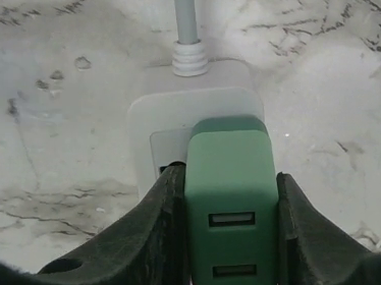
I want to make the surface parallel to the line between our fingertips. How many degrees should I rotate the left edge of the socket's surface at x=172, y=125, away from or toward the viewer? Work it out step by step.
Normal (right, down, forward): [-0.09, 0.45, -0.89]
Line between the fingertips: [0.99, -0.01, -0.15]
Result: Turn it away from the viewer by 2°.
